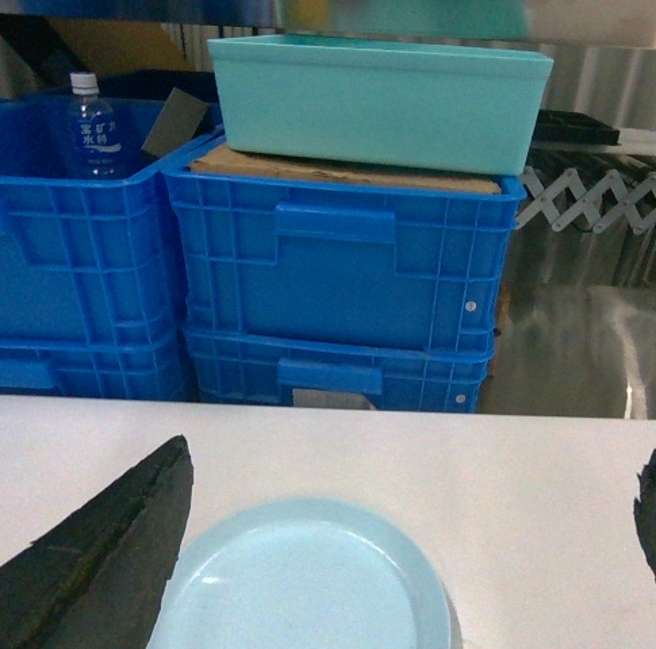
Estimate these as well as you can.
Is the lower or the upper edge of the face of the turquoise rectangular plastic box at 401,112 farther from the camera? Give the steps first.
Normal (right, down, forward): (-0.23, 0.53, -0.82)
Result: Lower.

